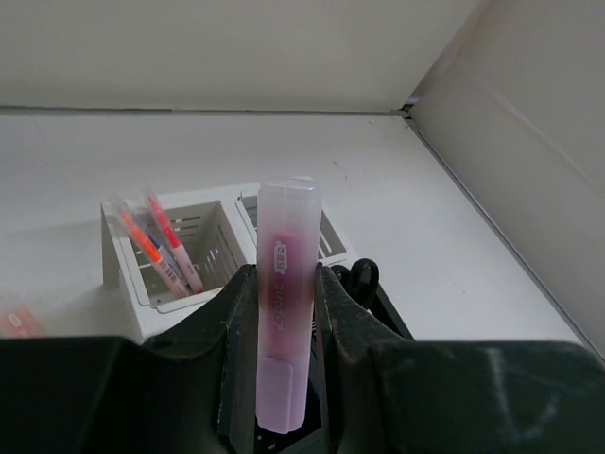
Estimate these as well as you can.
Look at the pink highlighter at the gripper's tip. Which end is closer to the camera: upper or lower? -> Upper
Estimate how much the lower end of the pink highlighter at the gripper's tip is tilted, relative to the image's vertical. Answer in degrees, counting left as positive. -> 3
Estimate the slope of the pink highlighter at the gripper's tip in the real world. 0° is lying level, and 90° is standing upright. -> 53 degrees
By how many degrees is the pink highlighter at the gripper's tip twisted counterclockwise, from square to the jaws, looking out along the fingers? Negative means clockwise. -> -4
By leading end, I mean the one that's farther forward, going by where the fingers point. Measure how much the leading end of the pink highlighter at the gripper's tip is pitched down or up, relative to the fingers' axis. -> Up by 58 degrees
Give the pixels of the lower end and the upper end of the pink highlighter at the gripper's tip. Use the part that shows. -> (279, 433) and (291, 178)
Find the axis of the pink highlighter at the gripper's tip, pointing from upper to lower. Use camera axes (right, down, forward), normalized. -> [-0.06, 0.95, 0.32]
